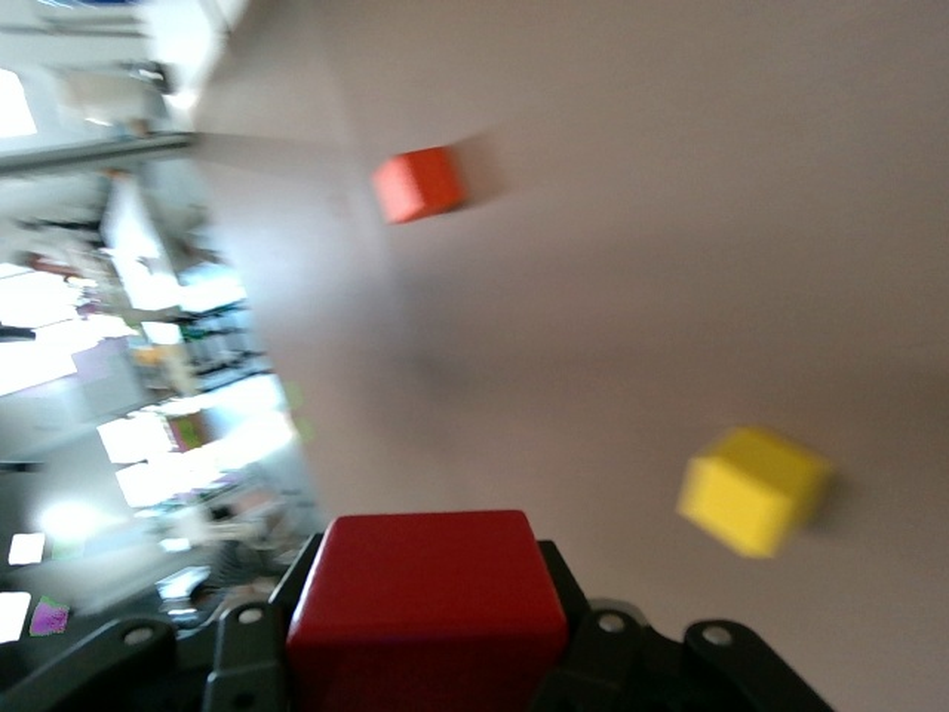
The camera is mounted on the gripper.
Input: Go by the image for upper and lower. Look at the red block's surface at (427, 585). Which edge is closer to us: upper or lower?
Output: the lower edge
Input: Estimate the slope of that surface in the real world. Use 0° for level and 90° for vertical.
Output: 81°
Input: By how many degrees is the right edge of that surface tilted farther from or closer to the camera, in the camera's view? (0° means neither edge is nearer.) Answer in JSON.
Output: {"direction": "closer", "degrees": 4}
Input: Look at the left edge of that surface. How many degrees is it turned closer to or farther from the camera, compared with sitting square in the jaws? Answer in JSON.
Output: {"direction": "none", "degrees": 0}
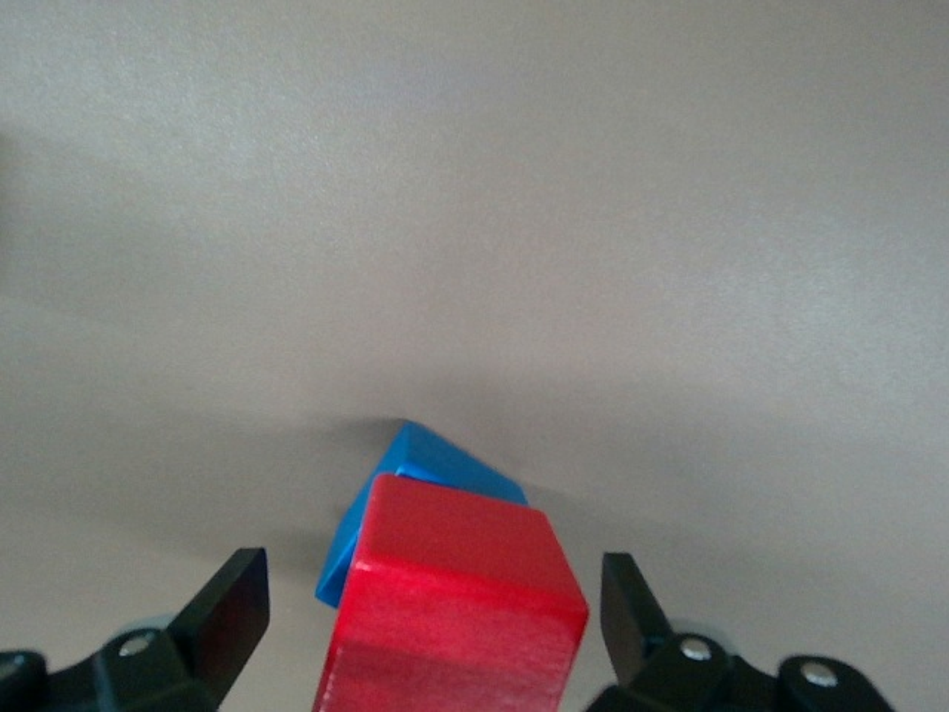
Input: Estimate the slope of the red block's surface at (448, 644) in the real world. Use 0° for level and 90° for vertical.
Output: 3°
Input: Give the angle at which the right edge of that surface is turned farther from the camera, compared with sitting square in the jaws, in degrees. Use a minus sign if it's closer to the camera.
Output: 5
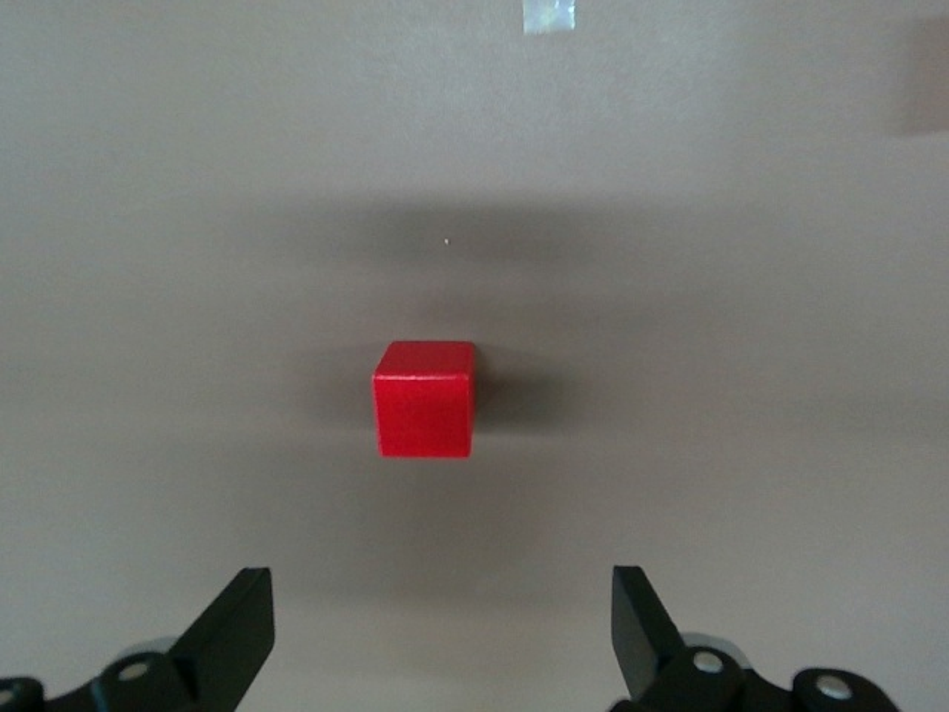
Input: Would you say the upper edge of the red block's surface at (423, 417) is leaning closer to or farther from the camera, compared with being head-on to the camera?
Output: closer
